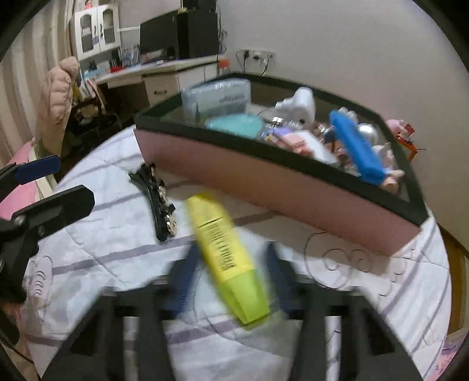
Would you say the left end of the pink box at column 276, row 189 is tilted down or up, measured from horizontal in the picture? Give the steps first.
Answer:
Ends: left column 132, row 141; right column 412, row 249
Result: up
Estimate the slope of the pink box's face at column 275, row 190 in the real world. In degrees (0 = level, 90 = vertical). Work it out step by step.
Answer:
Normal (right, down, forward): [-0.44, 0.63, -0.64]
Up: [0.02, -0.67, -0.74]
Result: 87°
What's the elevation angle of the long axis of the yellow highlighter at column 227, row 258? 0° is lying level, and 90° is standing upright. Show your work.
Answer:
Ends: upper column 198, row 193; lower column 258, row 321
Axis, lower to upper (right, down, forward): [-0.42, -0.69, 0.60]
Up: [0.02, -0.67, -0.74]
Result: 1°
